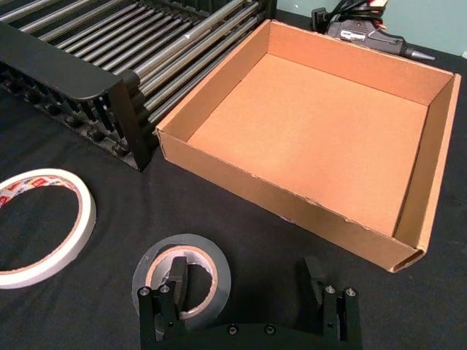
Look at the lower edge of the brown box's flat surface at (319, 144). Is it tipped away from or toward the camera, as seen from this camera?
Toward
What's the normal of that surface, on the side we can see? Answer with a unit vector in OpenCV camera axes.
[0.00, -0.59, -0.81]
